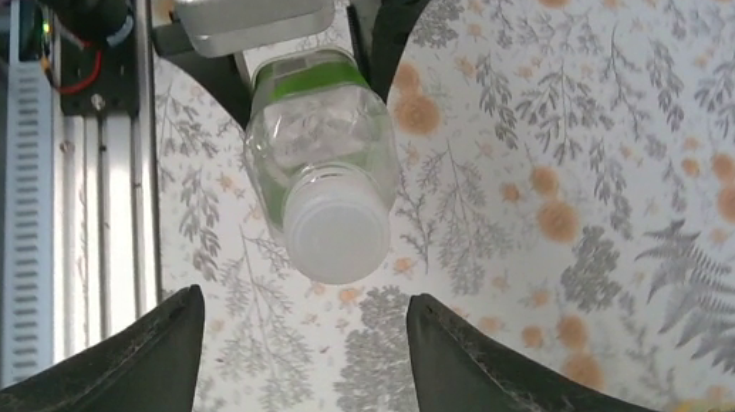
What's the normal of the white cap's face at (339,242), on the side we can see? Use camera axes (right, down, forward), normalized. x=0.18, y=0.37, z=-0.91
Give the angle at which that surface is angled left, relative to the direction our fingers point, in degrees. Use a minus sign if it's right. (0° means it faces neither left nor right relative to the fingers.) -6
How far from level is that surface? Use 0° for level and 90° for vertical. 38°
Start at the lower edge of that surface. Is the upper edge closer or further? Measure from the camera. Closer
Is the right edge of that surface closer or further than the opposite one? Further
